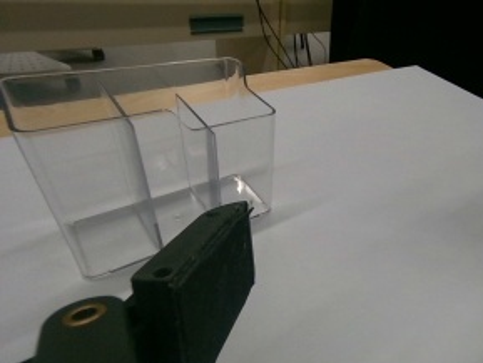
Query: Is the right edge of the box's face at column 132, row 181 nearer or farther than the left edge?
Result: Farther.
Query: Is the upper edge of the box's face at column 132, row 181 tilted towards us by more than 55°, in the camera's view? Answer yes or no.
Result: No.
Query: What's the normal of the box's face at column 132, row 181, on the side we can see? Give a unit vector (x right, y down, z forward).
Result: [0.45, 0.55, -0.70]
